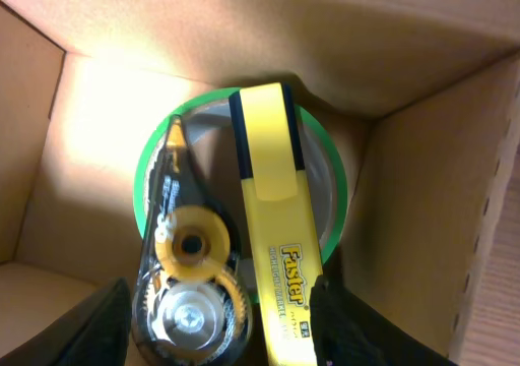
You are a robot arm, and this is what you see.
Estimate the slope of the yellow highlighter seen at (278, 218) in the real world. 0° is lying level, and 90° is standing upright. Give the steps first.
Ends: upper (263, 85); lower (294, 365)
Axis, lower to upper (right, down, forward): [-0.11, -0.99, -0.03]
Up: [0.05, 0.01, -1.00]
Result: 1 deg.

